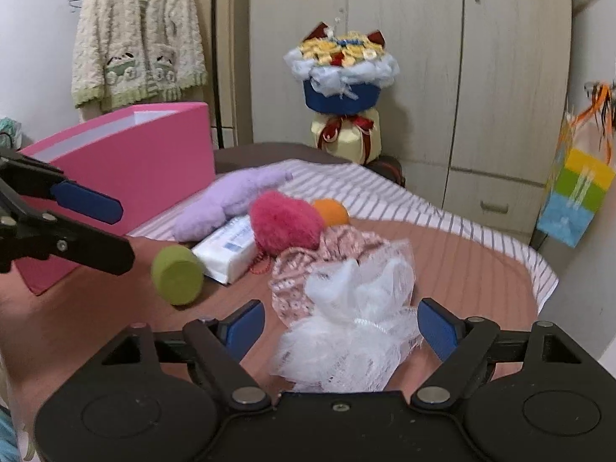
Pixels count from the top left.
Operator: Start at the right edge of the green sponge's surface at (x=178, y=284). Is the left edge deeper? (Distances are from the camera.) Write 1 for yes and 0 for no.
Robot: 0
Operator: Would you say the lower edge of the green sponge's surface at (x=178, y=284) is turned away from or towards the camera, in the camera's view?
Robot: away
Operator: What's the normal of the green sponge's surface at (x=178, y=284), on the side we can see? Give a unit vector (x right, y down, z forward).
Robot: (0.60, 0.20, -0.77)
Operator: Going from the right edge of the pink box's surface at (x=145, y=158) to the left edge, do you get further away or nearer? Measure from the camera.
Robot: nearer
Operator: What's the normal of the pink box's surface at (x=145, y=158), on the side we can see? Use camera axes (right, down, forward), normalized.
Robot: (0.87, 0.25, -0.42)
